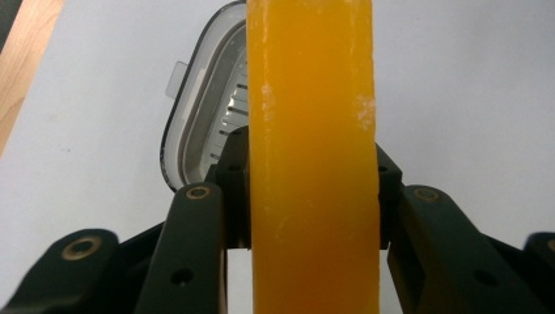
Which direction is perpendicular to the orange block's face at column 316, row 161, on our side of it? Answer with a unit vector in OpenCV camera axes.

(0.00, -0.01, -1.00)

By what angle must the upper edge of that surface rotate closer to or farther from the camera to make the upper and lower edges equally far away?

0°.

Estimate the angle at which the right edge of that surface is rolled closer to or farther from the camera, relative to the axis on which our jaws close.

0°.

